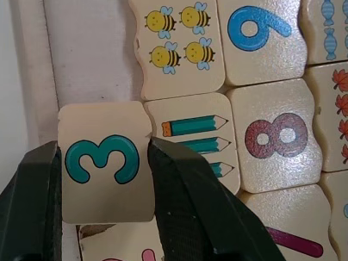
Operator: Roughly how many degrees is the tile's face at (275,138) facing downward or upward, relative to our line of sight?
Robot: 5 degrees down
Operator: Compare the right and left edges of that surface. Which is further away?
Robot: Right
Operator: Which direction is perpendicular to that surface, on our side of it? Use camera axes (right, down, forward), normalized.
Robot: x=0.31, y=0.05, z=-0.95
